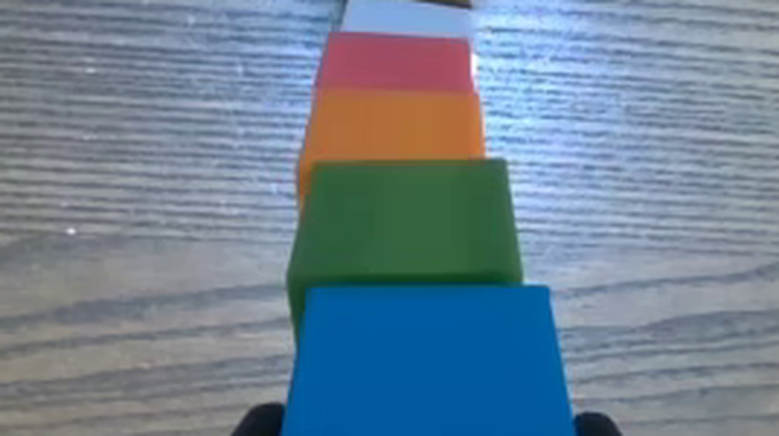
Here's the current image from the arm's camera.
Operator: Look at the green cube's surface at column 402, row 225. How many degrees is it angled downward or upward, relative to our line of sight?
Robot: 51° upward.
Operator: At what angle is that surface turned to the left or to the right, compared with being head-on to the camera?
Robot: 0°.
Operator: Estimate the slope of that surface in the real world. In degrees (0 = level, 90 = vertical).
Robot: 82°.
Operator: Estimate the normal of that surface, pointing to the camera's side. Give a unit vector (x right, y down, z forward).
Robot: [-0.01, -0.78, -0.62]
